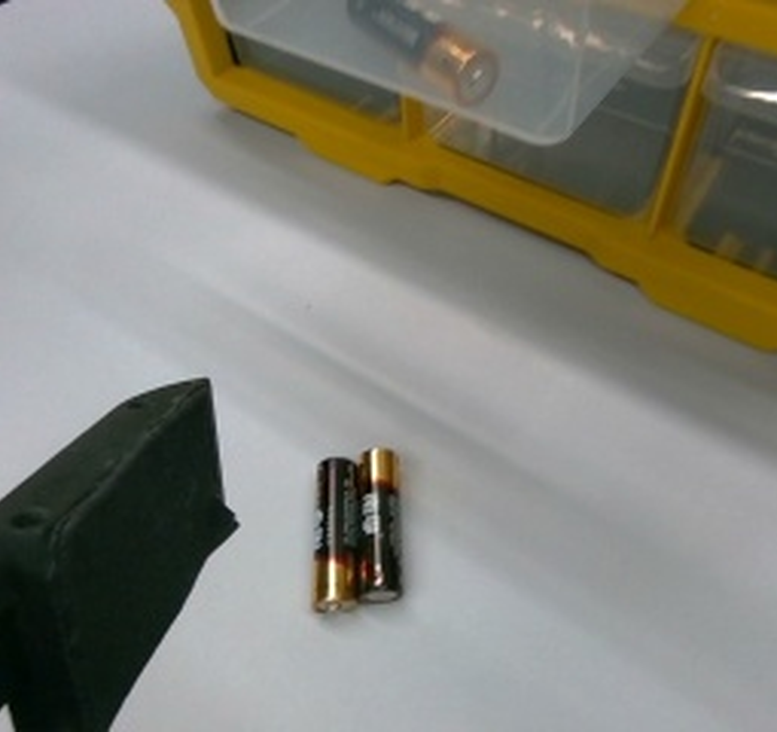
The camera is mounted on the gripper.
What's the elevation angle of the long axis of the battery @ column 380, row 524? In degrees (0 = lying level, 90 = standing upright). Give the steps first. Ends: upper column 379, row 449; lower column 381, row 602
Axis, lower to upper (right, down, forward): [-0.02, -0.82, 0.58]
Up: [-0.11, -0.59, -0.80]
Result: 1°
